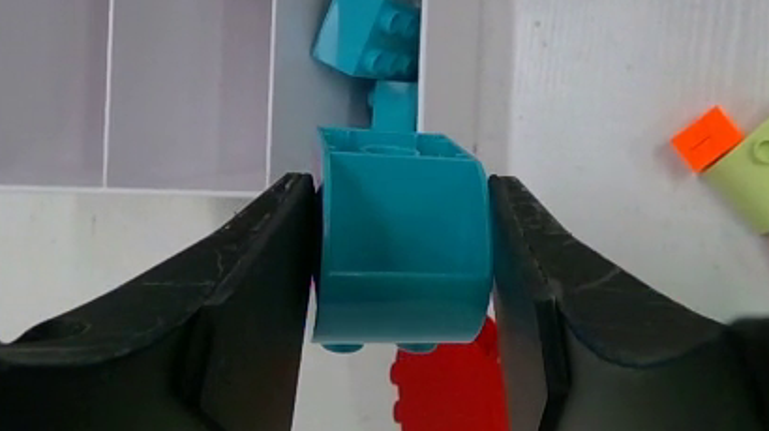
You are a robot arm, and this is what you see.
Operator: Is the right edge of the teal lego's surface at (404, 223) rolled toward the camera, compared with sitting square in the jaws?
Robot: Nope
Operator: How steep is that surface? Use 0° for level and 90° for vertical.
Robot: 42°
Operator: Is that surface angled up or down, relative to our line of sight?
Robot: Up
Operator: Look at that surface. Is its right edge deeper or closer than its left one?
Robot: Deeper
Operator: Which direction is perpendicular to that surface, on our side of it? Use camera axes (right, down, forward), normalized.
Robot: x=0.16, y=-0.35, z=-0.92
